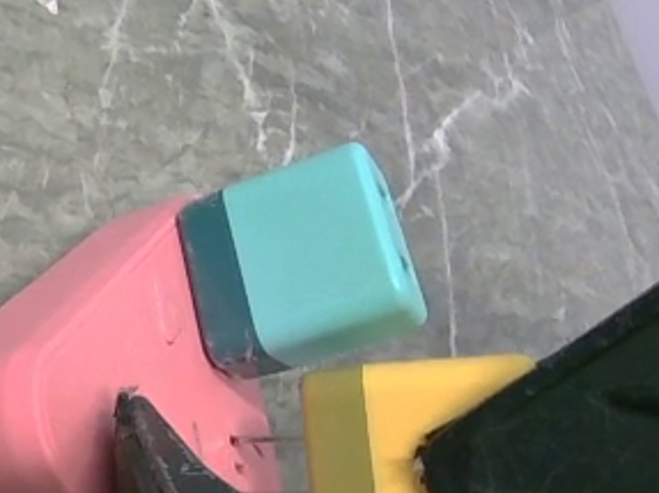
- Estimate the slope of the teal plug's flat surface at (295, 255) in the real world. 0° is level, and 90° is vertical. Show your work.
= Normal (right, down, forward): (-0.17, -0.28, -0.95)
Up: (0.77, -0.40, -0.50)
Result: 63°
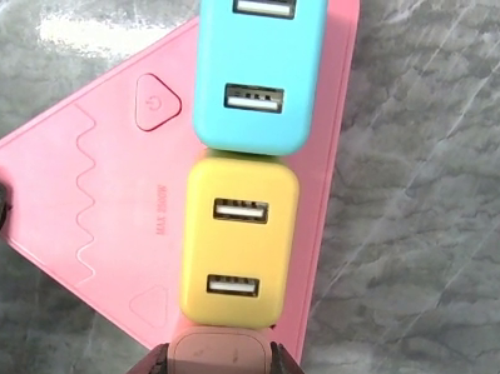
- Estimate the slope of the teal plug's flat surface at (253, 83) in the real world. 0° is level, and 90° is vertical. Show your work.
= Normal (right, down, forward): (-0.06, 0.14, -0.99)
Up: (-0.15, 0.10, -0.98)
Result: 6°
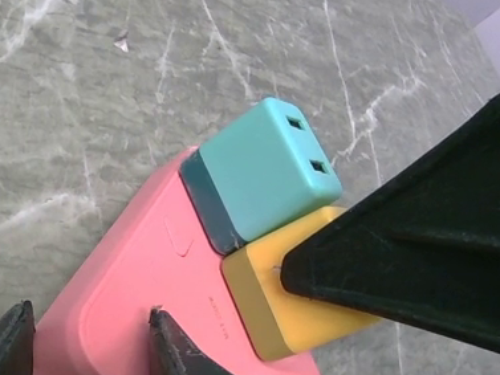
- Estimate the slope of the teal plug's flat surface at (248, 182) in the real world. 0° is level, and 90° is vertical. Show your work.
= Normal (right, down, forward): (-0.44, -0.01, -0.90)
Up: (0.66, -0.50, -0.56)
Result: 78°
